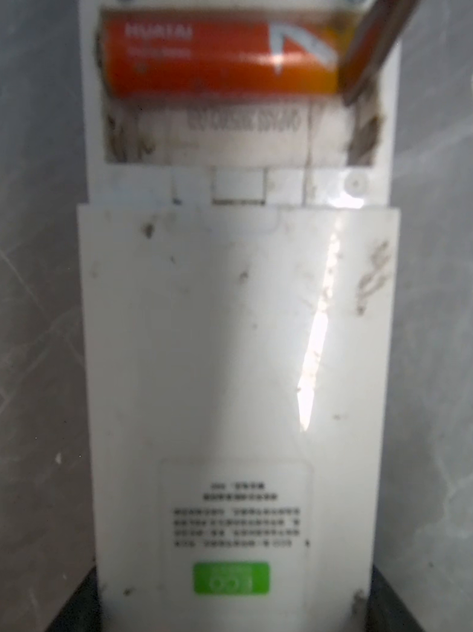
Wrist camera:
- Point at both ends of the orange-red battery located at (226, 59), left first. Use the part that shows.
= (98, 54) and (352, 63)
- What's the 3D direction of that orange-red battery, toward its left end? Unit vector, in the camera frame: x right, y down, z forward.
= [-1.00, -0.01, -0.03]
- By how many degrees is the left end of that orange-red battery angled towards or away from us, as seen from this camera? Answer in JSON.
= {"direction": "none", "degrees": 0}
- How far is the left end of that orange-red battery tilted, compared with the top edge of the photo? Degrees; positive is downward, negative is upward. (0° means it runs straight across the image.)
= -2
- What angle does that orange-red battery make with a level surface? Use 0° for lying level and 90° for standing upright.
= 18 degrees.
